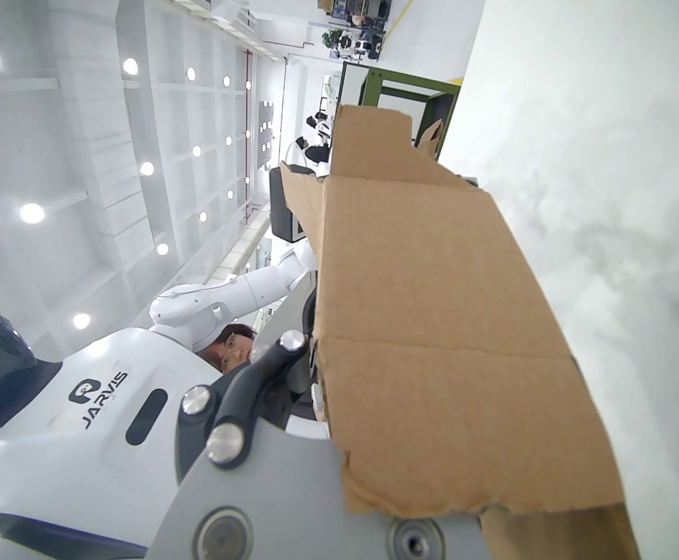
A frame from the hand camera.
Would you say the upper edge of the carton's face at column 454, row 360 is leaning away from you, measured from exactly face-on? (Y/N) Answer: Y
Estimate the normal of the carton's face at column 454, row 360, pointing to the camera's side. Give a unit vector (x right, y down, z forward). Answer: (0.06, -0.58, -0.81)
